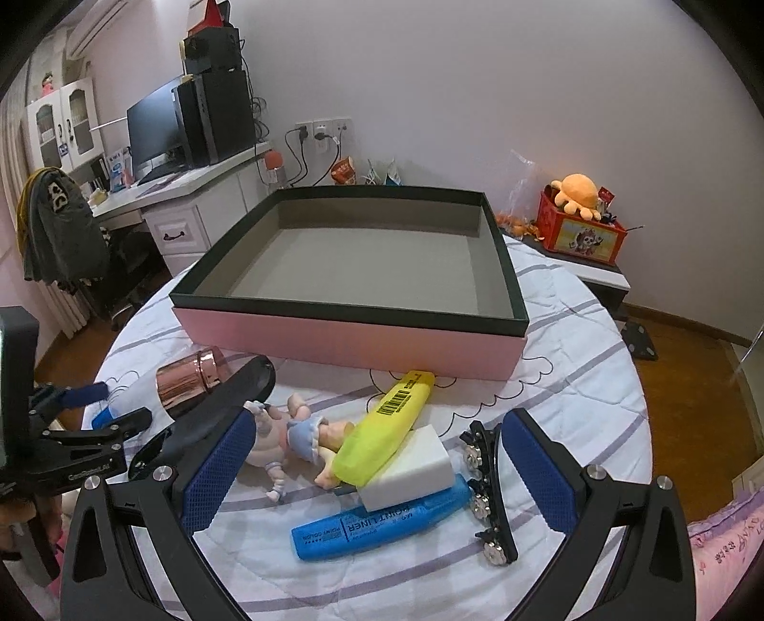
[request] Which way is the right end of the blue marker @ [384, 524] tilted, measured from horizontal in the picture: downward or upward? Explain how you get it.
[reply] Ends: right [471, 491]; left [294, 545]
Result: Up
